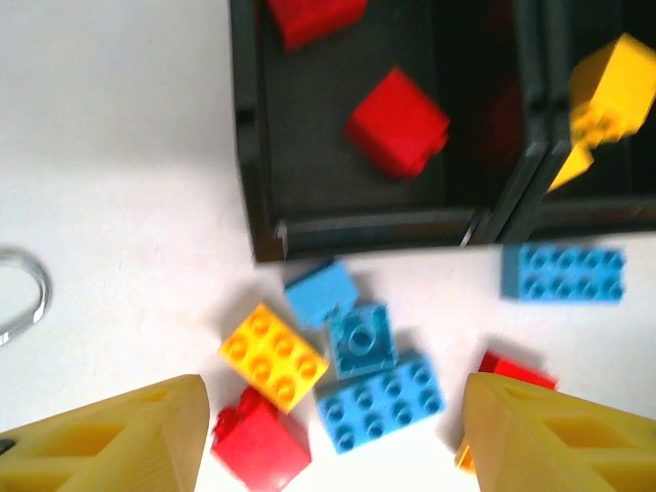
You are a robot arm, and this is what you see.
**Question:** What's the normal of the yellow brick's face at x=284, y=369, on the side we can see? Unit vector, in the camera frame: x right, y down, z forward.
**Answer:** (0.12, -0.02, -0.99)

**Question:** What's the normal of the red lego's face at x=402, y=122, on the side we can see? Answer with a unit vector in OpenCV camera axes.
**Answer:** (0.10, 0.00, -0.99)

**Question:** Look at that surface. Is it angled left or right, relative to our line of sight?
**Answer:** Right.

